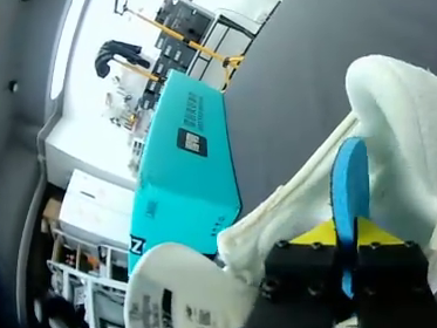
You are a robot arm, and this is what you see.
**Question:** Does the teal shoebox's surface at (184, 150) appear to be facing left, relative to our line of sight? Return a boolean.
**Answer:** False

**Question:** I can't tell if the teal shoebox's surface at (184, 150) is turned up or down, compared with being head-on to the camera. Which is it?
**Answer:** Up.

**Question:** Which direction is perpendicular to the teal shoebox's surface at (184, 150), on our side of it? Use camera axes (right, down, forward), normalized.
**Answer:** (0.39, -0.72, -0.57)

